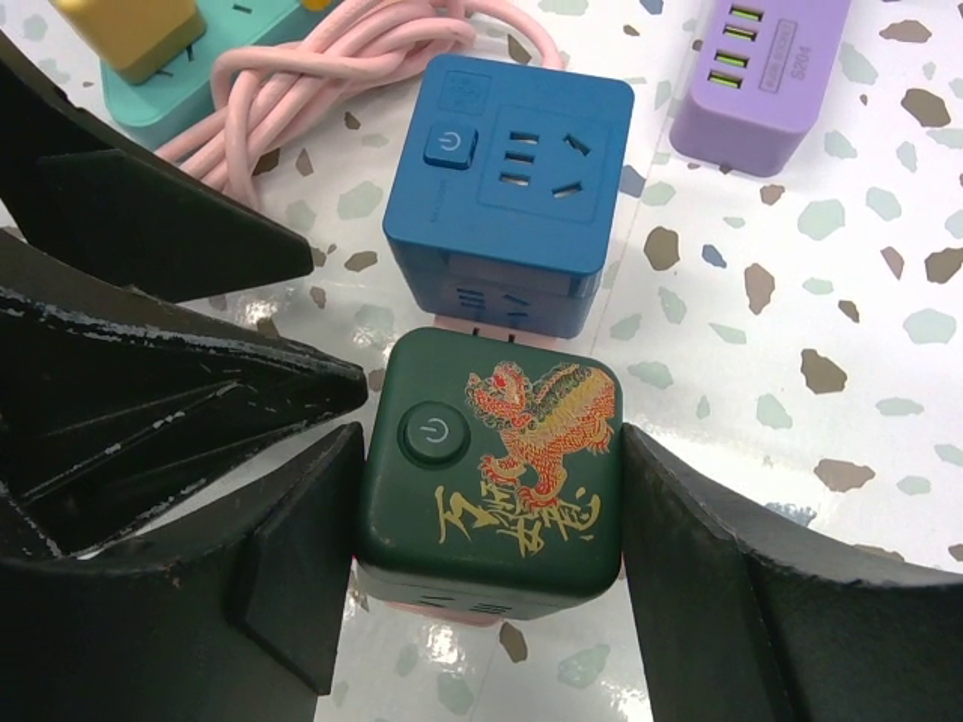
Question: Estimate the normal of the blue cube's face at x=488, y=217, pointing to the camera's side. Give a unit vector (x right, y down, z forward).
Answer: x=-0.07, y=-0.24, z=-0.97

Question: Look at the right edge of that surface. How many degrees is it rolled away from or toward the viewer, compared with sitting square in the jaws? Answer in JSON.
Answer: {"direction": "toward", "degrees": 3}

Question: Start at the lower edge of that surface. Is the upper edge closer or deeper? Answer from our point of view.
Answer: Deeper

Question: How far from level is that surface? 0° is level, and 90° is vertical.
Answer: 0°

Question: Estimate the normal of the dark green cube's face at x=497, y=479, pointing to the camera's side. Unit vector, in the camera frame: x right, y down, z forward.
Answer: x=0.16, y=-0.43, z=-0.89

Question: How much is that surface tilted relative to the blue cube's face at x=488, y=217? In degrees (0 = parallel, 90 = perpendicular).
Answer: 18°

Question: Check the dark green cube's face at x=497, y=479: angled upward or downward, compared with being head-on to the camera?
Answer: Up

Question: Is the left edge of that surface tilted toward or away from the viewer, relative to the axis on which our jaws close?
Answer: Toward

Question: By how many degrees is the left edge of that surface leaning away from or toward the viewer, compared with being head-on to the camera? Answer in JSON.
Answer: {"direction": "toward", "degrees": 11}

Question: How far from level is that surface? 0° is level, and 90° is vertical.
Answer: 18°

